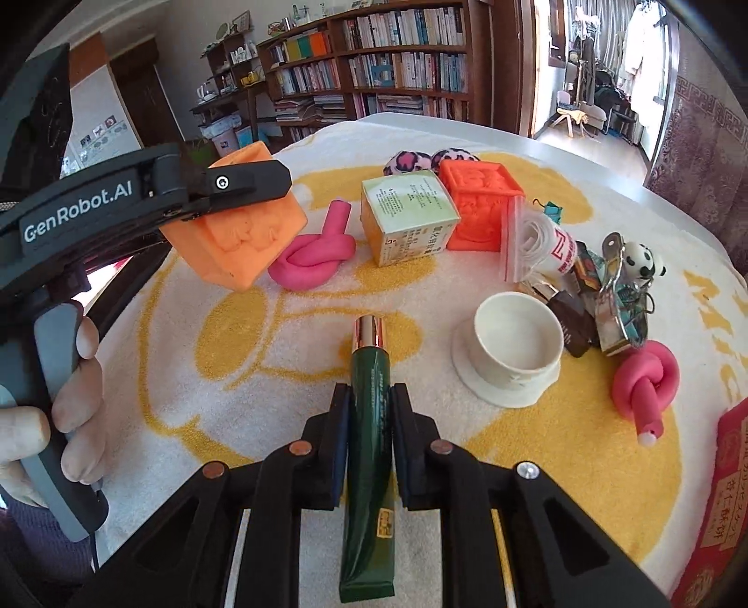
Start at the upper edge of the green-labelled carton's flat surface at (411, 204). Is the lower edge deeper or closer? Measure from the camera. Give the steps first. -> Normal (right, down, forward): x=0.03, y=-0.32, z=-0.95
Result: closer
